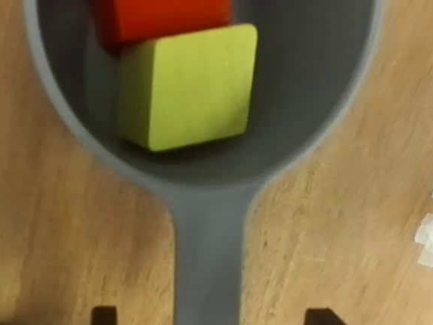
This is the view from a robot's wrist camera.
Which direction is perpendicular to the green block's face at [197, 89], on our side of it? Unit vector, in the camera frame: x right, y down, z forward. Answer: x=0.40, y=0.15, z=-0.91
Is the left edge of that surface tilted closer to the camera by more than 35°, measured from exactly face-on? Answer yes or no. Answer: no
